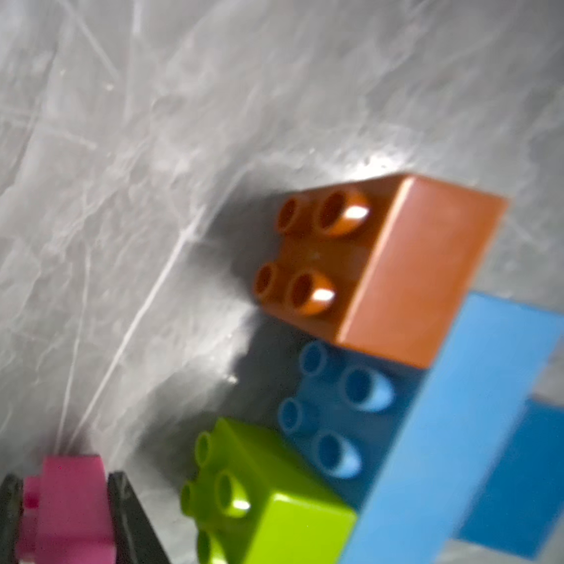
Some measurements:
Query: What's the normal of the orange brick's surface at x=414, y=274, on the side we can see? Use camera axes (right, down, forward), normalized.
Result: x=0.46, y=0.13, z=-0.88
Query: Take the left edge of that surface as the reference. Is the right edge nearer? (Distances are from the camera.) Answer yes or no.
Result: No
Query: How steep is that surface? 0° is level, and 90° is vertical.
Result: 1 degree
